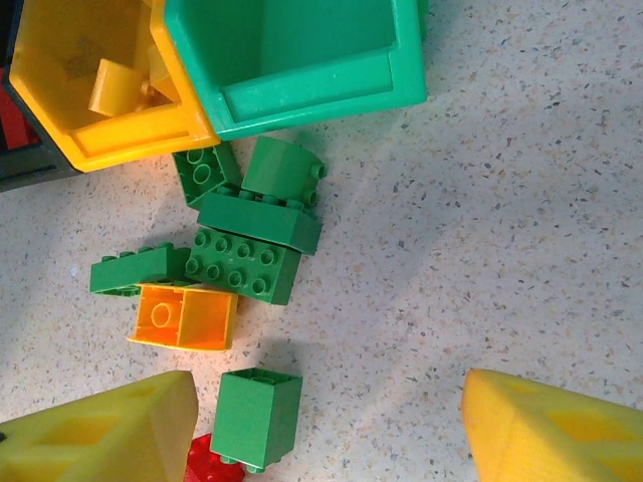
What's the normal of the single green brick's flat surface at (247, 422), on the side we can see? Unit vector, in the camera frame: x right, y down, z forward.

(-0.36, -0.21, -0.91)

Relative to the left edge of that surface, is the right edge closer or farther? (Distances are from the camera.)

closer

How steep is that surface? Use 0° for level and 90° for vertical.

1 degree

